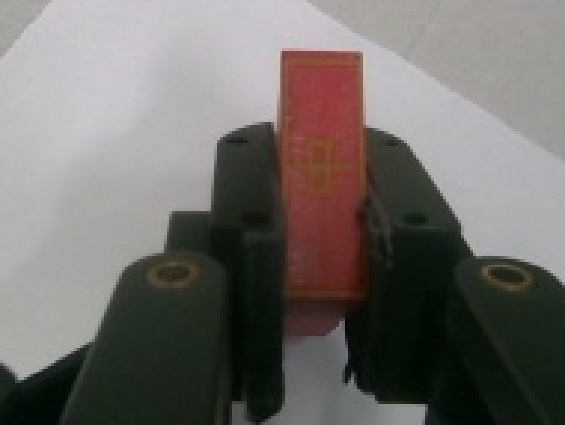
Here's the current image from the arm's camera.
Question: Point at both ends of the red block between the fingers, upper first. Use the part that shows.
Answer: column 320, row 50 and column 328, row 334

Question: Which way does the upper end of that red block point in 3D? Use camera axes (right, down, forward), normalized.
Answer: (-0.01, -0.95, 0.30)

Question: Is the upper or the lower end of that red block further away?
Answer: upper

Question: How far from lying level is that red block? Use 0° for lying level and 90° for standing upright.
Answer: 1°

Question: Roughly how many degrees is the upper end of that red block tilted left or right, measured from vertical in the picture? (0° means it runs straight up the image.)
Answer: 2° left

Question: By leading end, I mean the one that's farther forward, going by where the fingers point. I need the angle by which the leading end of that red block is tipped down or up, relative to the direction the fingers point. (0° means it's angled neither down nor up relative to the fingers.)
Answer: 58° up

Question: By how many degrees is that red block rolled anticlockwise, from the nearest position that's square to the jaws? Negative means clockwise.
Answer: 0

